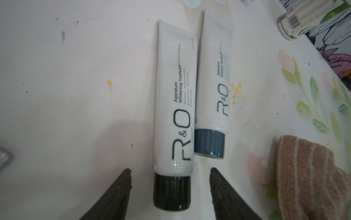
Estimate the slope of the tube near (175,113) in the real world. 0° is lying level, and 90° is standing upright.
6 deg.
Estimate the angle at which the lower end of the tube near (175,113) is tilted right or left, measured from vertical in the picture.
2 deg left.
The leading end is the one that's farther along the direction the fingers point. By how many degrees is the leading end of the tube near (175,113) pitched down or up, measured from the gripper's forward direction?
44 deg up.
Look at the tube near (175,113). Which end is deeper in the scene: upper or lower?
Upper.
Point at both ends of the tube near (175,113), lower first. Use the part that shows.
(171,210) and (178,21)
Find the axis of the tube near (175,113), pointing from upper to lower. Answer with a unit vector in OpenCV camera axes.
(-0.04, 0.95, -0.31)
